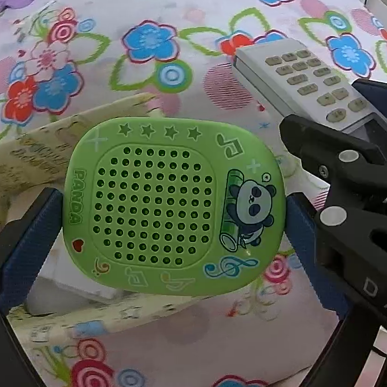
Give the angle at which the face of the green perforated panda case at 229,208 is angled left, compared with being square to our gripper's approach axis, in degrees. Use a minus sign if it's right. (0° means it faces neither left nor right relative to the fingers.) 2
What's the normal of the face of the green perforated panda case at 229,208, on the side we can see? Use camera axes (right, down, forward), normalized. [0.06, -0.04, -1.00]
